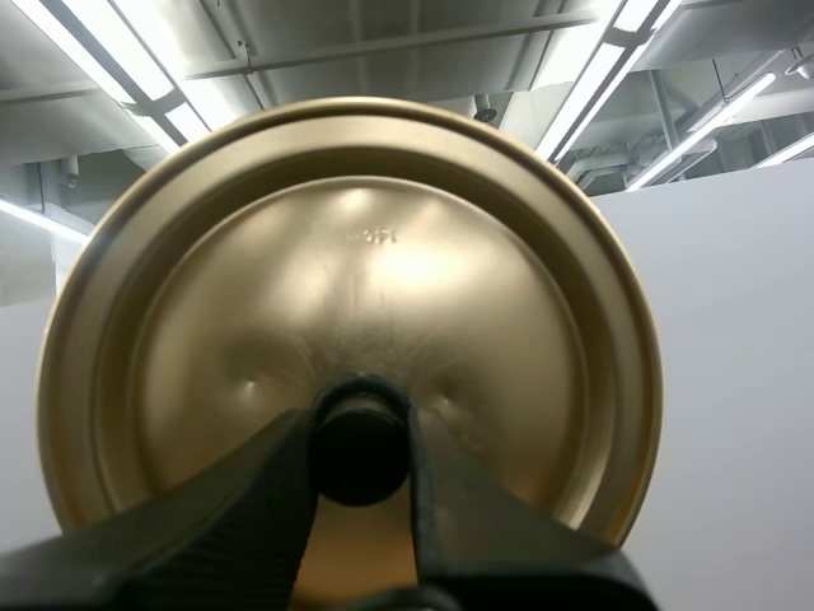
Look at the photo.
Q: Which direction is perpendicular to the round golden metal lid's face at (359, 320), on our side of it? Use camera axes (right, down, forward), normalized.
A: (0.04, 0.03, -1.00)
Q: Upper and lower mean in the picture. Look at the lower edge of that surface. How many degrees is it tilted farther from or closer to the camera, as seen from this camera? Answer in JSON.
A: {"direction": "farther", "degrees": 3}
